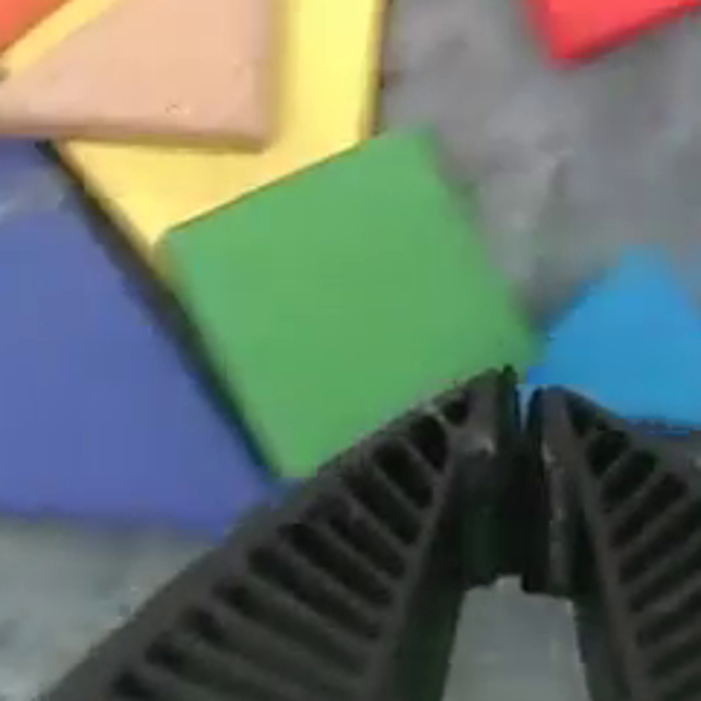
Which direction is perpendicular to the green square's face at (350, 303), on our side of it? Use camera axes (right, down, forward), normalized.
(0.18, -0.09, -0.98)
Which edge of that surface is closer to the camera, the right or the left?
the left edge
